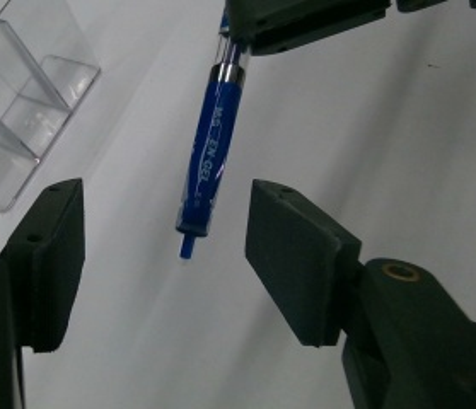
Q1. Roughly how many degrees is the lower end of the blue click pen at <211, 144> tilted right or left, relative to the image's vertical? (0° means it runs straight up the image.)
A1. left by 13 deg

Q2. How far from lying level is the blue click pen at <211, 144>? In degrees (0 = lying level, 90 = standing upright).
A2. 27 deg

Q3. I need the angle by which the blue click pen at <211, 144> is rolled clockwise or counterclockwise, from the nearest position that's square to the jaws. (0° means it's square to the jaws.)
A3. clockwise by 12 deg

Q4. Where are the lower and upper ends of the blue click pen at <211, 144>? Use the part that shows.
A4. <184, 258> and <241, 17>

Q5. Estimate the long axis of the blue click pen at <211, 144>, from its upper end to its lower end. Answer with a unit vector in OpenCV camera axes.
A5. x=-0.24, y=0.97, z=0.10

